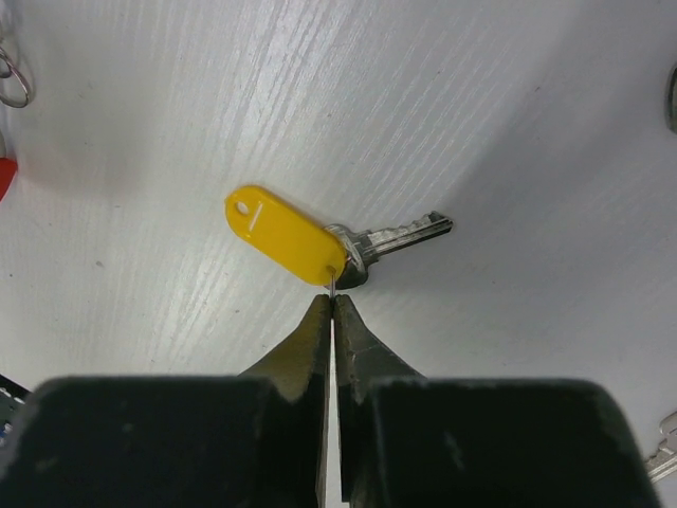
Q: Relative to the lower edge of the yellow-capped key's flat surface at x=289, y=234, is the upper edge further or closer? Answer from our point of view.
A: Closer.
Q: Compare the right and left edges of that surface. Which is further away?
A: The left edge.
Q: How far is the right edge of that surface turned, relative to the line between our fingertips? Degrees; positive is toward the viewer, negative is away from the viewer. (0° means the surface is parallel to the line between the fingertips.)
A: 17
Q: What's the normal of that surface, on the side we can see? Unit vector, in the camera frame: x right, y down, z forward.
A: x=-0.29, y=0.47, z=-0.83
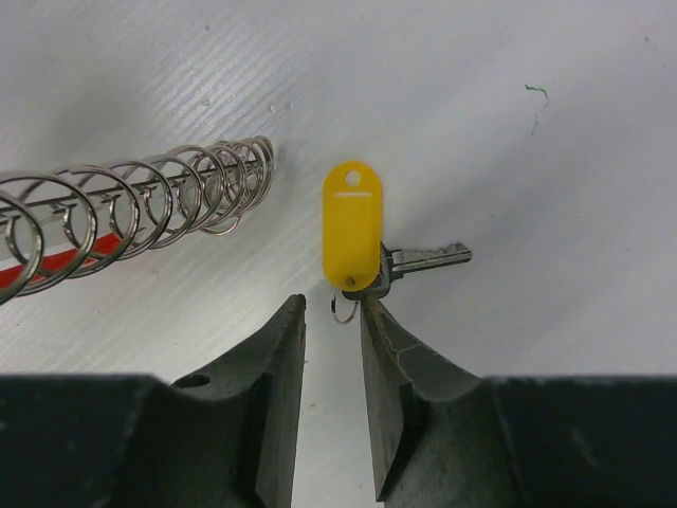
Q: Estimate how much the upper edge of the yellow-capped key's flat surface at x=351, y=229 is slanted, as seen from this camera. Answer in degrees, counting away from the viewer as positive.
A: -6
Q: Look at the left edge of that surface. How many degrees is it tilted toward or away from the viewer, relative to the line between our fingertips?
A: 1 degree away from the viewer.
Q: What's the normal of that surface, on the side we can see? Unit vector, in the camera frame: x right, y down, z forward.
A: x=-0.02, y=0.16, z=-0.99
